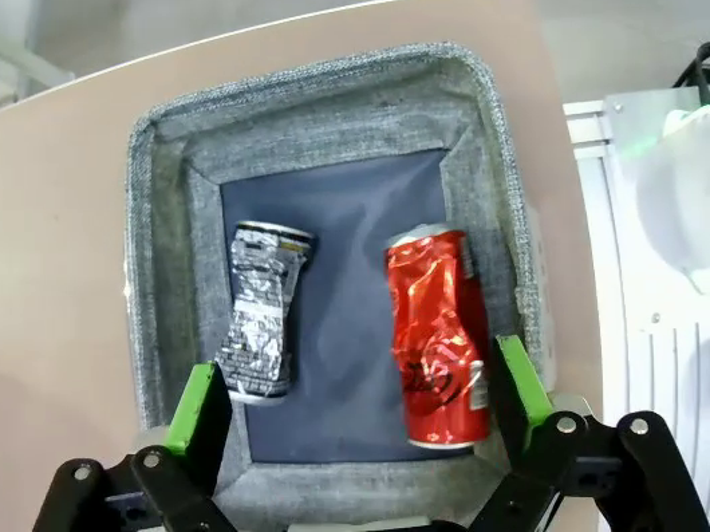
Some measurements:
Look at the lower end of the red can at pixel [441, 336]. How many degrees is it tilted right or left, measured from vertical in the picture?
Right by 6 deg.
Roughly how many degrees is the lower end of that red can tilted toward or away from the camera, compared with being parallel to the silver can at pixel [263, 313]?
Away by 6 deg.
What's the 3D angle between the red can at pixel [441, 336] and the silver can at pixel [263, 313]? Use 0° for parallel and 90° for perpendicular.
15 deg.
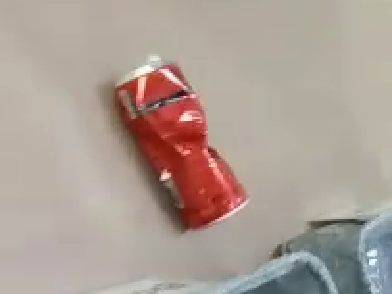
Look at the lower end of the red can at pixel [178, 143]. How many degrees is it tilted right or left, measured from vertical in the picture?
Right by 29 deg.
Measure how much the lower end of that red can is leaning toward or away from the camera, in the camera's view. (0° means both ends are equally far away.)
Toward by 1 deg.
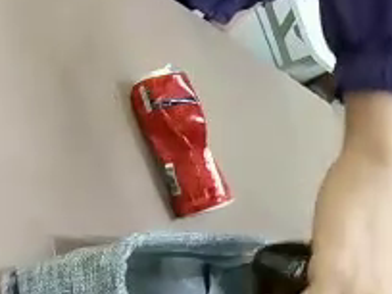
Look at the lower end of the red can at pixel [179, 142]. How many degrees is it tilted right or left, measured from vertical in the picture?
Right by 20 deg.
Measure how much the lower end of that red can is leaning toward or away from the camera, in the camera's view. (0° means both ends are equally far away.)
Toward by 6 deg.
